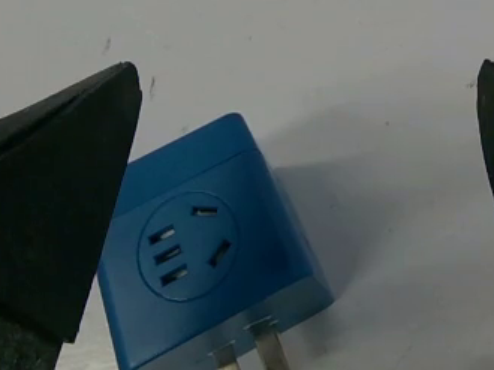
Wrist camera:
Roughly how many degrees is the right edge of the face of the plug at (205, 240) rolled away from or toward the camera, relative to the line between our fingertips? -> toward by 7 degrees
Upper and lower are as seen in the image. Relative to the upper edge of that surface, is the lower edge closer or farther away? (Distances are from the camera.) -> closer
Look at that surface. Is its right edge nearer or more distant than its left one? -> nearer
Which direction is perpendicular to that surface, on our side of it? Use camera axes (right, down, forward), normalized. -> x=-0.24, y=-0.29, z=-0.93
